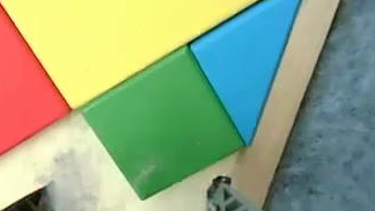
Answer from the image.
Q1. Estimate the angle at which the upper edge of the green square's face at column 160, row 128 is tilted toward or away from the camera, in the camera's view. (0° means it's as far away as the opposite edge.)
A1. 24° toward

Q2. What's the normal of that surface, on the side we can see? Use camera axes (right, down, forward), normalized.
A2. [0.13, 0.37, -0.92]

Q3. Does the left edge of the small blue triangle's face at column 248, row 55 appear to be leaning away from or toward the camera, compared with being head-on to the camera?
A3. Toward

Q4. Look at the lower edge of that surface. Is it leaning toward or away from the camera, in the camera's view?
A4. Away

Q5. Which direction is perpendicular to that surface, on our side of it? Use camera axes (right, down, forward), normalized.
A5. [0.13, 0.37, -0.92]

